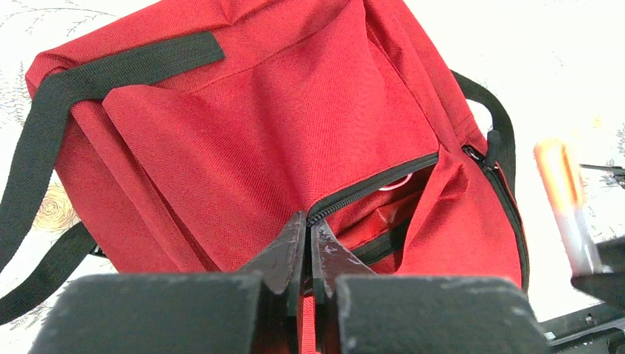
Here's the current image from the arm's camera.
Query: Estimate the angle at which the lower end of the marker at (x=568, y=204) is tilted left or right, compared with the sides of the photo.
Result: 15 degrees right
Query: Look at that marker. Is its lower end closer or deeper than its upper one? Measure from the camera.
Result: deeper
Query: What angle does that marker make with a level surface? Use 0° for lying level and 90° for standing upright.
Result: 10 degrees
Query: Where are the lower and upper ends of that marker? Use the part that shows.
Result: (x=587, y=275) and (x=550, y=139)
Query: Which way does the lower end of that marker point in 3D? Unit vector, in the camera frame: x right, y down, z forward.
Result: x=0.41, y=0.89, z=0.21
